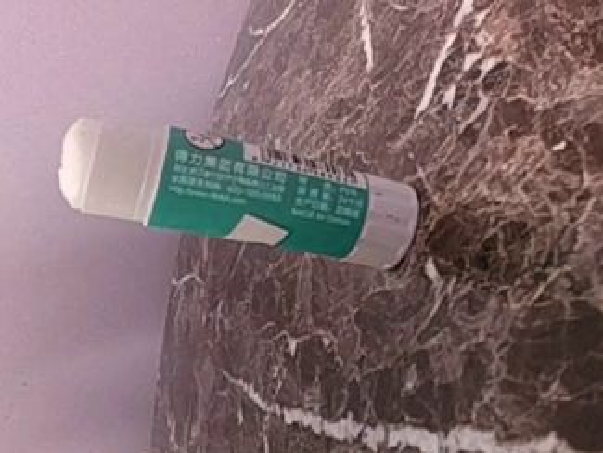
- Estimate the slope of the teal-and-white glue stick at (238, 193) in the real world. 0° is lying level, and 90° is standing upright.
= 89°.
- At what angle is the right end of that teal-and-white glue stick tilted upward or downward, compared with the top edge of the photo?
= Downward by 11°.
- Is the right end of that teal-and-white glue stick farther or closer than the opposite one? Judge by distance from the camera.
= Farther.
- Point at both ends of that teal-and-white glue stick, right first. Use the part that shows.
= (414, 232) and (59, 163)
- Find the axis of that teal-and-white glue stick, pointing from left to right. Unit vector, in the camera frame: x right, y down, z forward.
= x=0.93, y=0.21, z=0.29
